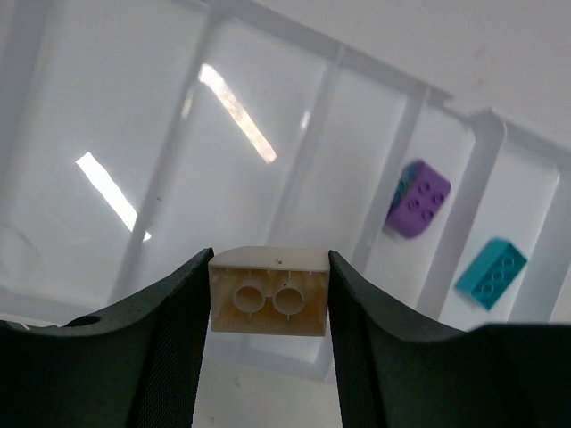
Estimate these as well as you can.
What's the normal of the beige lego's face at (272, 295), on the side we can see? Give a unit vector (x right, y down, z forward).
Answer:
[-0.02, 0.10, -0.99]
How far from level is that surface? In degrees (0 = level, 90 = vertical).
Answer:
12 degrees
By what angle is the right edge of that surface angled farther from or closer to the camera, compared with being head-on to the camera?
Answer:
3 degrees closer to the camera
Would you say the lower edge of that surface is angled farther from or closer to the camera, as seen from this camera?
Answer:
farther from the camera
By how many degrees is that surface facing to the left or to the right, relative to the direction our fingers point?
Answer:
1 degree to the left
